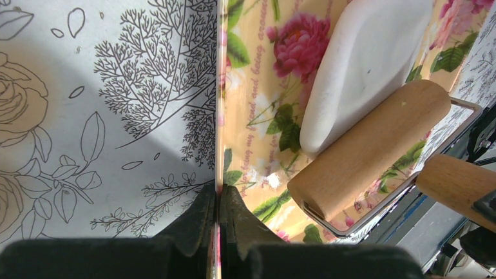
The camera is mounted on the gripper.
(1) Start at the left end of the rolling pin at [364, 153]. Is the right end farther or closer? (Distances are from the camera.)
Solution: Farther.
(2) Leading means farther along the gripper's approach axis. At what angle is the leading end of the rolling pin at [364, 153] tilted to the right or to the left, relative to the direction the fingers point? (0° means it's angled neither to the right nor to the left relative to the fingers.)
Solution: Right by 53°.
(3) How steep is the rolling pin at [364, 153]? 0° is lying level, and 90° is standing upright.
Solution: 0°.
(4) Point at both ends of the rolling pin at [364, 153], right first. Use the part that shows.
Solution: [439, 86] and [302, 209]
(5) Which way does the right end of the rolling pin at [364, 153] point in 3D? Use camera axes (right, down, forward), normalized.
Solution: (0.75, -0.61, 0.25)
